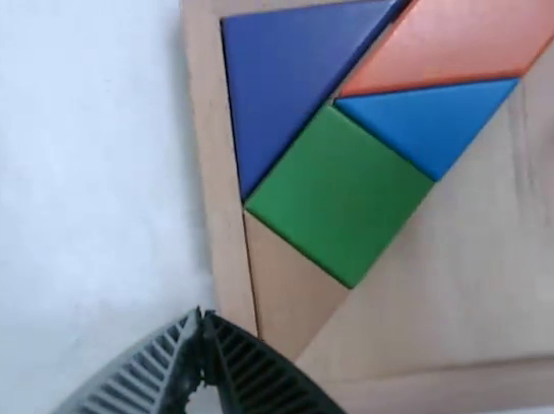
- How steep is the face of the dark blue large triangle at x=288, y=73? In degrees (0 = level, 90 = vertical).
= 3°.
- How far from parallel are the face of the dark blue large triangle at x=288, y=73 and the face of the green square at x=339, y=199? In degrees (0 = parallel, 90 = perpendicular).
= 2°.
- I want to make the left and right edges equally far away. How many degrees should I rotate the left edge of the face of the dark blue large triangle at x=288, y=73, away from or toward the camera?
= Turn it 5° away from the camera.
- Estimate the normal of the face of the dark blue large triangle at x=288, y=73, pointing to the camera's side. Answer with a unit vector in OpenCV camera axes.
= (0.06, -0.05, -1.00)
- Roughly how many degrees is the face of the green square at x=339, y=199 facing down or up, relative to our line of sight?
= 6° up.
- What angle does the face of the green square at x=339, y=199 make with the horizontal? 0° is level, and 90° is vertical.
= 1°.
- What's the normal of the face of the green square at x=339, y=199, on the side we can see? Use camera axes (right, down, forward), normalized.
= (0.05, -0.09, -0.99)
